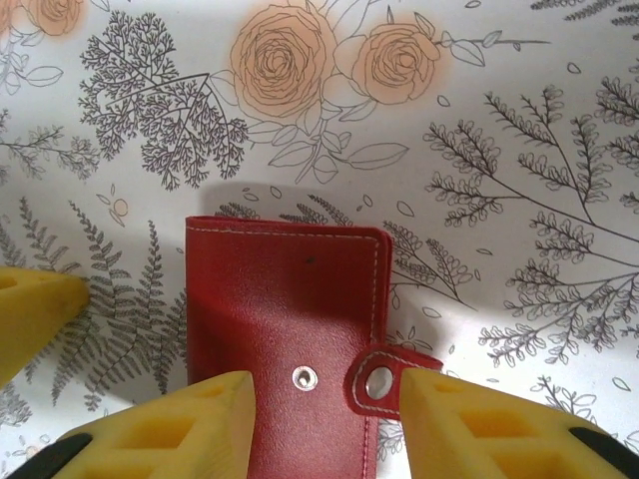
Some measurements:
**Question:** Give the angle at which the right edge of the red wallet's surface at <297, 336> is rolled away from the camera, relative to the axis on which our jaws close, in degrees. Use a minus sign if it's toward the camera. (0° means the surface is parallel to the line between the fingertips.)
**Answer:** -13

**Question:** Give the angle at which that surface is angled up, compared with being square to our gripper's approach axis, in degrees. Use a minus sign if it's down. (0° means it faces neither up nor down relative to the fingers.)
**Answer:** 17

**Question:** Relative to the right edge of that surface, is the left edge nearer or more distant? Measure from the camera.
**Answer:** More distant

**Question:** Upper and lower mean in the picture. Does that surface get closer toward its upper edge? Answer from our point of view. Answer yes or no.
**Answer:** Yes

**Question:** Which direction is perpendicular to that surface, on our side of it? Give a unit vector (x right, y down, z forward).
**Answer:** [-0.23, 0.14, -0.96]

